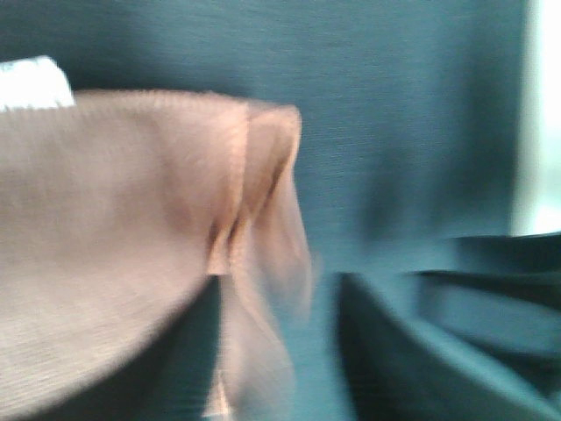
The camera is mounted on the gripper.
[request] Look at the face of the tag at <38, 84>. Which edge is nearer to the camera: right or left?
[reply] the left edge
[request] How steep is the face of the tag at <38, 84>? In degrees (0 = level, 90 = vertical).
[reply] 2°
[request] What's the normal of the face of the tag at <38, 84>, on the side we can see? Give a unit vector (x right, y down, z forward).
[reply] (0.63, 0.21, -0.75)
